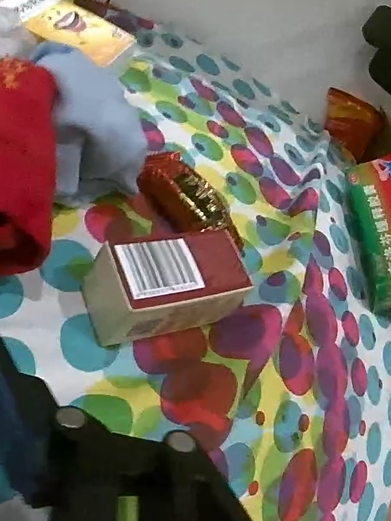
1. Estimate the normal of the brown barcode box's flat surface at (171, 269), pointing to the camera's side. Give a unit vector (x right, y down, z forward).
(0.50, -0.56, -0.66)
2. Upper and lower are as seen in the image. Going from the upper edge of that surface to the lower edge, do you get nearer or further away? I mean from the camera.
Nearer
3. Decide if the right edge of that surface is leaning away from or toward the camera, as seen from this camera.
Away from the camera
